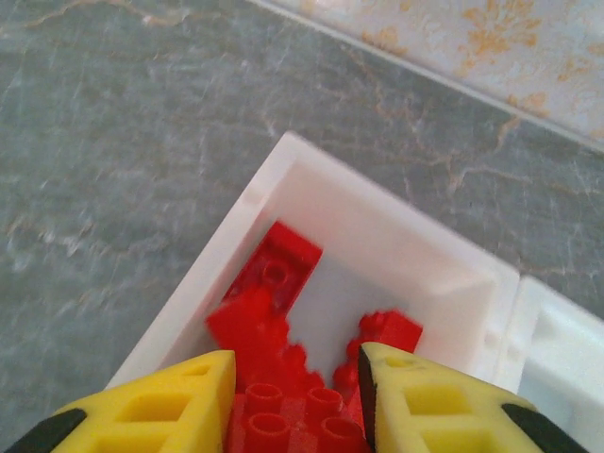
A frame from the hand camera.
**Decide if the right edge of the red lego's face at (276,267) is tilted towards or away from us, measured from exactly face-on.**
away from us

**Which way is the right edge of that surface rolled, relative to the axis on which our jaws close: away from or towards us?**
away from us

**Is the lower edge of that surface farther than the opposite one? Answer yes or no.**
no

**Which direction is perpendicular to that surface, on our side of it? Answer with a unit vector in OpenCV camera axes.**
[0.28, -0.26, -0.92]

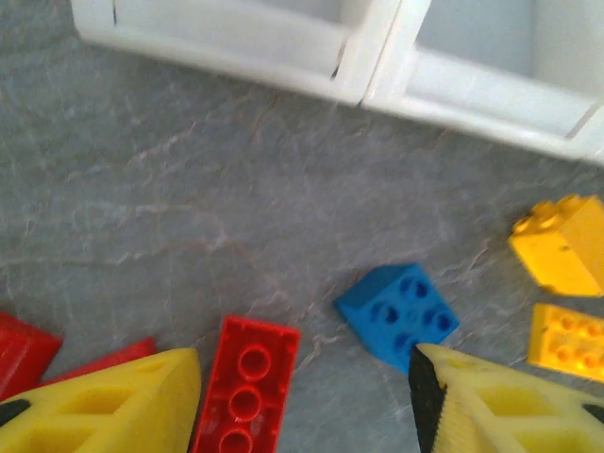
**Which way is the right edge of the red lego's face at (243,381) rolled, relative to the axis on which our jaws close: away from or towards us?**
away from us

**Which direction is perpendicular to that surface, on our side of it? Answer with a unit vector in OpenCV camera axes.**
[0.25, -0.11, -0.96]

